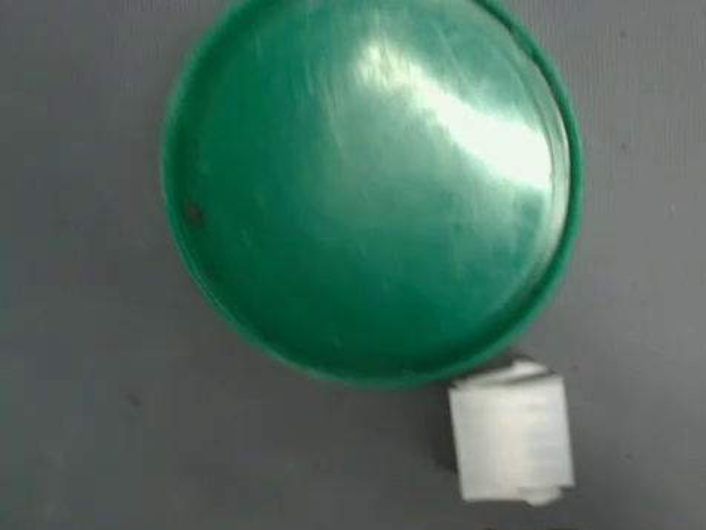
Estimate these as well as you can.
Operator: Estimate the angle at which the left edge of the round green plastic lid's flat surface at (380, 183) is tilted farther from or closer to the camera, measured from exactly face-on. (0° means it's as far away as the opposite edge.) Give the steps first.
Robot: Normal (right, down, forward): (-0.19, 0.06, -0.98)
Result: Farther by 9 degrees
